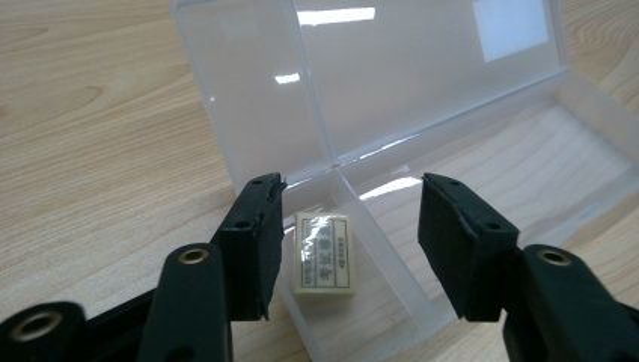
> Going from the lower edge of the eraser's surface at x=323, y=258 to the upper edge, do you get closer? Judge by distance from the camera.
no
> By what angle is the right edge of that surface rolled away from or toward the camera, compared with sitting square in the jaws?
5 degrees away from the camera
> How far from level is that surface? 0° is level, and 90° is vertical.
1 degree
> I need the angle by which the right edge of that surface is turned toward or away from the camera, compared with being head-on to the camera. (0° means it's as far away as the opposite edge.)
6 degrees away from the camera
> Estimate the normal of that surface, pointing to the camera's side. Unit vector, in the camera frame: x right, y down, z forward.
[0.08, -0.54, -0.84]
